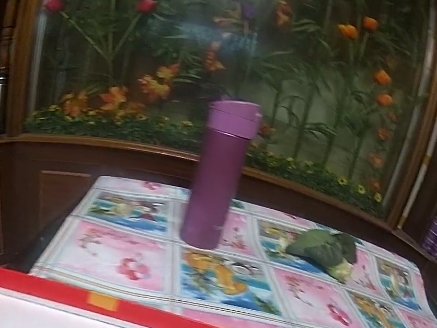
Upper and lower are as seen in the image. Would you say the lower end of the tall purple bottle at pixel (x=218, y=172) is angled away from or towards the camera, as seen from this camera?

away from the camera

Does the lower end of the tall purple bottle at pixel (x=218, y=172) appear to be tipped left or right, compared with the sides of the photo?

left

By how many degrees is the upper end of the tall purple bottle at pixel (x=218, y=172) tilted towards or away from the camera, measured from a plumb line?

1 degree towards the camera

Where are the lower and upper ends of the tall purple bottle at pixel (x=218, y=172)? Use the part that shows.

(x=197, y=247) and (x=238, y=99)

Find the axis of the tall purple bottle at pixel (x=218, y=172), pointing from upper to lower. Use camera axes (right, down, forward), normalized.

(-0.27, 0.95, 0.17)

